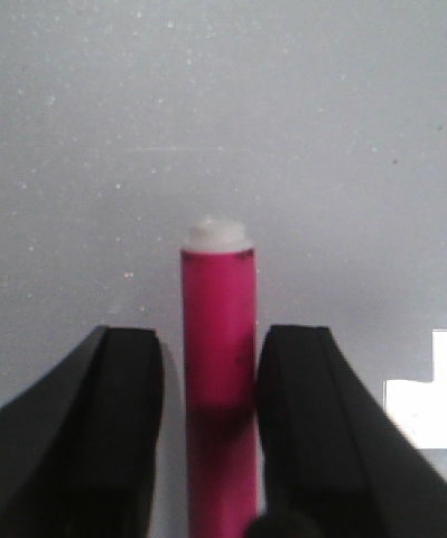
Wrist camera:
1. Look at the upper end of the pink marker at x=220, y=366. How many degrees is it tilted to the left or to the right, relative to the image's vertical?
left by 1 deg
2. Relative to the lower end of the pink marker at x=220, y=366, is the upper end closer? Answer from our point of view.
yep
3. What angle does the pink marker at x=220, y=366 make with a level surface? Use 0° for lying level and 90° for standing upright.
3 deg
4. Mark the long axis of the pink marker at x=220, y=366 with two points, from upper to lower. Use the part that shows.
x=216, y=217 and x=224, y=537
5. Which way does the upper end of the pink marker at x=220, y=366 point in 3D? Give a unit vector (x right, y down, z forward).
(-0.02, -0.98, -0.21)
